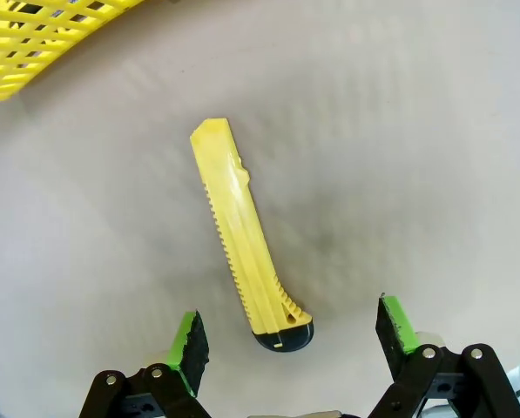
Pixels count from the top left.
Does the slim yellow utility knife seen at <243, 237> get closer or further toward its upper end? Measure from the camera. closer
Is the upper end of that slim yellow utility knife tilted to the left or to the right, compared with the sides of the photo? to the left
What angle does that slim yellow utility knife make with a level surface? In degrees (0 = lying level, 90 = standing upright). 3 degrees
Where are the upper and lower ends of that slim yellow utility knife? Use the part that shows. <206, 119> and <285, 354>
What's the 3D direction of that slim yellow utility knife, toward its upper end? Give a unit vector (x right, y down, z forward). (-0.29, -0.94, -0.18)
